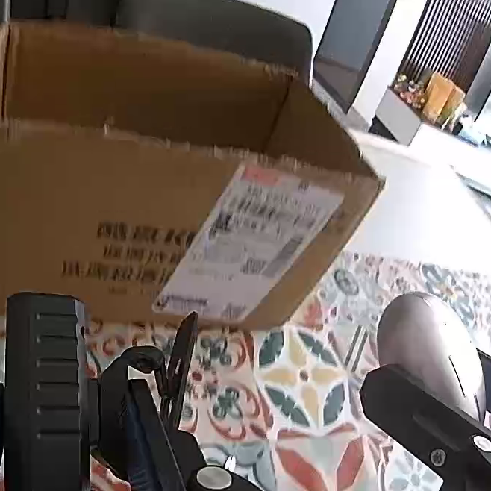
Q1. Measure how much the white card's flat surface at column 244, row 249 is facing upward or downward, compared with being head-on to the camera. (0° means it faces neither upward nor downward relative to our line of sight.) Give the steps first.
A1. Normal (right, down, forward): [0.25, 0.74, -0.63]
Result: 50° down

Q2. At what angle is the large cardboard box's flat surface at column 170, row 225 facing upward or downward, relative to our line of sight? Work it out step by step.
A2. Normal (right, down, forward): [0.24, 0.73, -0.64]
Result: 45° down

